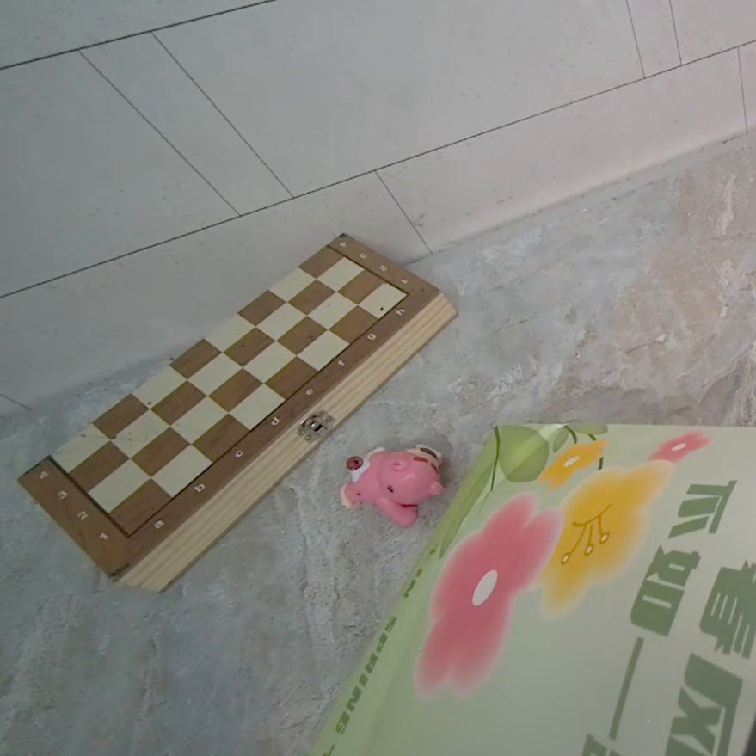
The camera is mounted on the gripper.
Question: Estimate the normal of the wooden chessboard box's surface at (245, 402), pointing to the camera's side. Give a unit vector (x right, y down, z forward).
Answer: x=-0.50, y=-0.54, z=-0.68

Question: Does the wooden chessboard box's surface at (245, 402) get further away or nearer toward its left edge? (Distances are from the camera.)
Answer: further away

